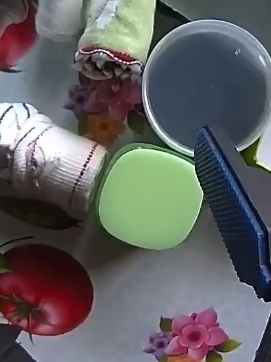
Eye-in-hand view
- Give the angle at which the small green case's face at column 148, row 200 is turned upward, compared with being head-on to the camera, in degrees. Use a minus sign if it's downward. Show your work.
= Normal (right, down, forward): x=-0.01, y=0.05, z=-1.00
Result: -6
